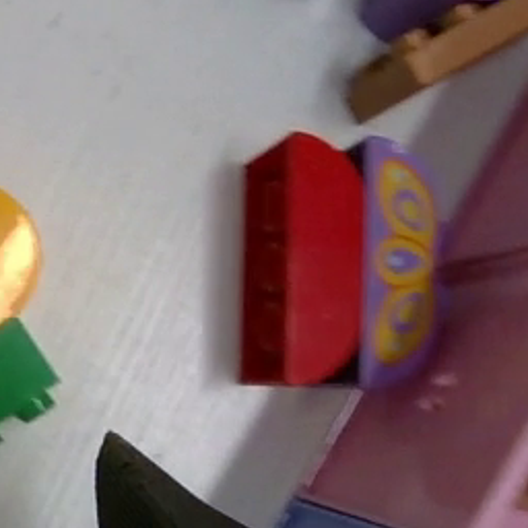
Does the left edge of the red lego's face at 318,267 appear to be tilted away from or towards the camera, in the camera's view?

Towards the camera.

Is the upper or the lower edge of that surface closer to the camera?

The lower edge.

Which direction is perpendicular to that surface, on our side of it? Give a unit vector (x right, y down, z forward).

x=0.35, y=-0.14, z=-0.92

